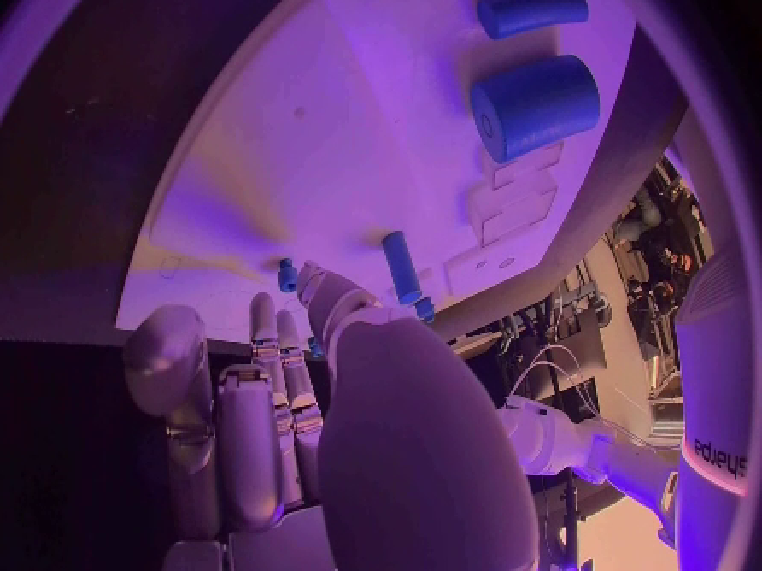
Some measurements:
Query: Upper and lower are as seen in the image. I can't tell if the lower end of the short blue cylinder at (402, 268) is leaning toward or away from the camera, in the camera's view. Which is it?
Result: Toward.
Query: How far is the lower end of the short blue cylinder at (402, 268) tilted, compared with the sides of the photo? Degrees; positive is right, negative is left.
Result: 17
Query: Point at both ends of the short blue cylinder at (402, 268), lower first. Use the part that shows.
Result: (412, 303) and (390, 233)
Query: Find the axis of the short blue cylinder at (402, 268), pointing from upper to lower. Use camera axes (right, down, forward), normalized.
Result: [0.28, 0.85, -0.46]
